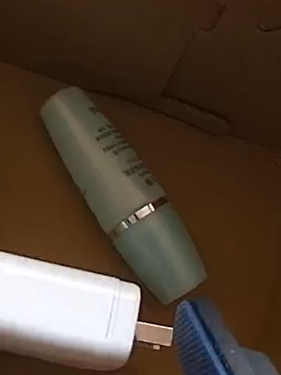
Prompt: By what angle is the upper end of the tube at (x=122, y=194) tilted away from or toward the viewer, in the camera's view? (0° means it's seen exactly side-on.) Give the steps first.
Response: Ends: upper (x=57, y=91); lower (x=185, y=297)
Axis, lower to upper (right, down, forward): (-0.53, -0.83, 0.15)
Result: 10° away from the viewer

